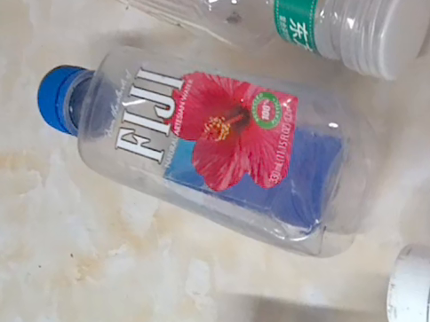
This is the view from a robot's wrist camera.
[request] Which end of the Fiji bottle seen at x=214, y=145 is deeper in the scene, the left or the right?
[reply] Left
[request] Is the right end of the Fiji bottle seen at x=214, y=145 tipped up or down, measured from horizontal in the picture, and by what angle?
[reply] Down by 19 deg
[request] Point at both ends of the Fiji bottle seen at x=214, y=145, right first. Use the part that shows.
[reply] x=367, y=197 and x=40, y=86
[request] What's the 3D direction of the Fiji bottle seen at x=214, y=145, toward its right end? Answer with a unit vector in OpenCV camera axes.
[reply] [0.82, 0.27, -0.51]
